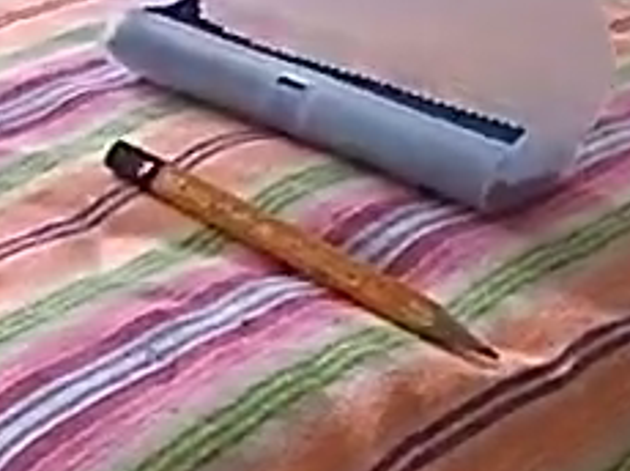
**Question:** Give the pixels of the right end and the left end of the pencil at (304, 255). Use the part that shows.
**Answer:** (501, 362) and (104, 153)

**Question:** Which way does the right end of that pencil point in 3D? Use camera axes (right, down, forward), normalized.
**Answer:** [0.73, 0.38, -0.57]

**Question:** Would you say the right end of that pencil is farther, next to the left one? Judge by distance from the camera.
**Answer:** nope

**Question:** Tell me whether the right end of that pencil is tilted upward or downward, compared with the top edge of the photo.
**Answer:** down

